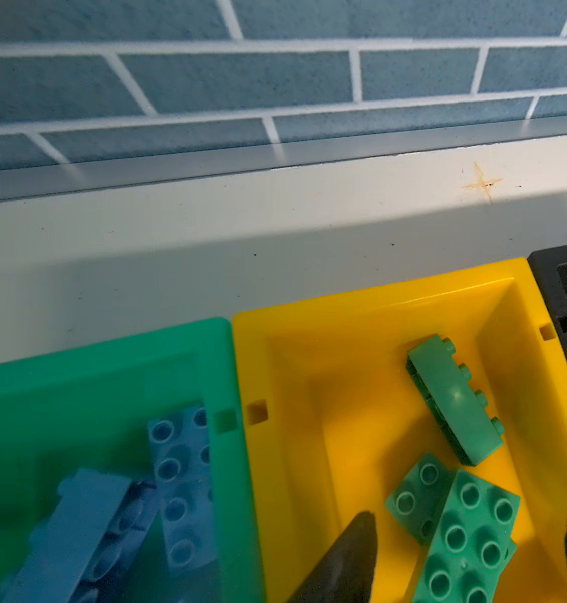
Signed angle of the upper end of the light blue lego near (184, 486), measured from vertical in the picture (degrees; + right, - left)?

-6

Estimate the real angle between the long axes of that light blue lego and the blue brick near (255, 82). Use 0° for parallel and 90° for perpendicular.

89 degrees

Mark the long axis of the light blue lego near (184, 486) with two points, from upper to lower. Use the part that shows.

(177, 409) and (193, 570)

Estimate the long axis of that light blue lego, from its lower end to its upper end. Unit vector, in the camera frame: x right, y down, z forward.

[-0.14, -0.89, 0.43]

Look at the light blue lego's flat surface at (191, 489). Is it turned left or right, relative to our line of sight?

Left

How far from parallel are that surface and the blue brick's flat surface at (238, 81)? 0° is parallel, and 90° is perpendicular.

89 degrees

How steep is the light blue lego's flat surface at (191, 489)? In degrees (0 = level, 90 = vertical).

2 degrees

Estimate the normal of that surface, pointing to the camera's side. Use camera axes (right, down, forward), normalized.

[-0.29, -0.36, -0.88]

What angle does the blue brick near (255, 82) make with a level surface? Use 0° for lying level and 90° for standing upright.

3 degrees

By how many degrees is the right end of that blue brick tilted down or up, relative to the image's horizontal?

0 degrees

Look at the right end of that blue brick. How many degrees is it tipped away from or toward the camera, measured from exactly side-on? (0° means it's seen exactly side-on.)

4 degrees toward

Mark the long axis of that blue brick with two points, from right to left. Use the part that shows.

(352, 81) and (134, 83)

